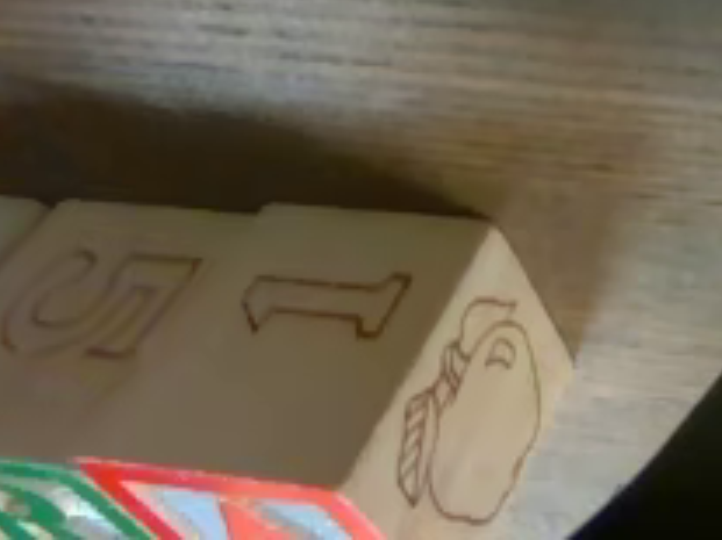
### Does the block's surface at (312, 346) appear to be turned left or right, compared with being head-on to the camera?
Left.

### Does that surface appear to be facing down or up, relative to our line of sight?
Up.

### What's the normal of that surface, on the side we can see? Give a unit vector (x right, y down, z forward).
(-0.41, -0.59, -0.70)

